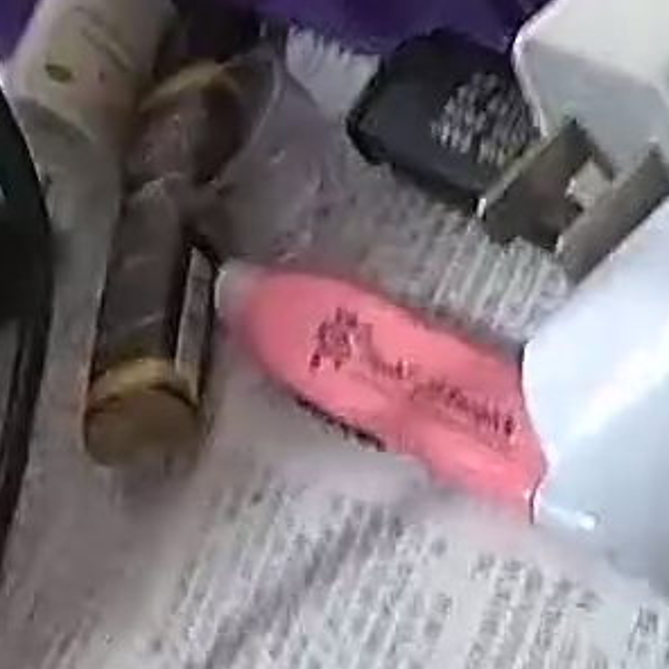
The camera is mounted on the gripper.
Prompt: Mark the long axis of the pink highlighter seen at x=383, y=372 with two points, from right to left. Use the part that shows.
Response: x=550, y=459 and x=222, y=278

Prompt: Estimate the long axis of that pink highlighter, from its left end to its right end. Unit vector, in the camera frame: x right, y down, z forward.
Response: x=0.57, y=0.27, z=-0.78

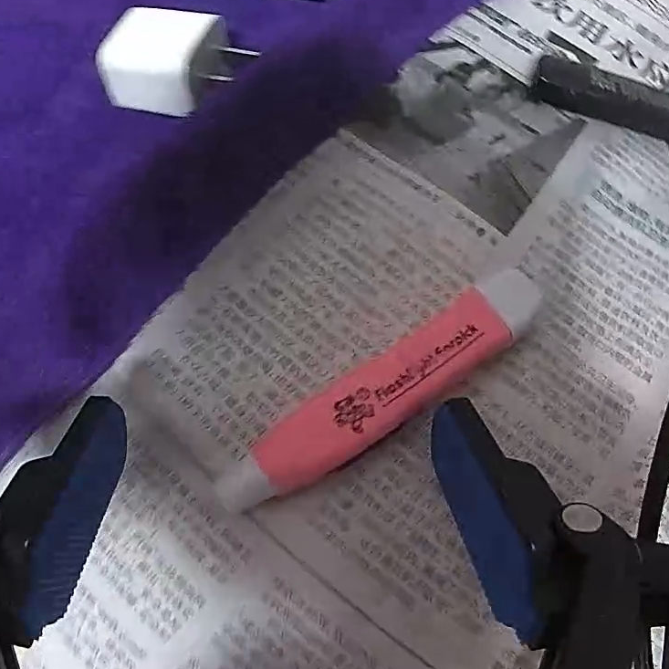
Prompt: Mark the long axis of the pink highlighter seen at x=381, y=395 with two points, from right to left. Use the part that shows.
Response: x=533, y=280 and x=222, y=500

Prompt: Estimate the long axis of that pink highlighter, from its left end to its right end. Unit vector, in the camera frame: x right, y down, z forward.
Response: x=0.82, y=-0.55, z=0.19

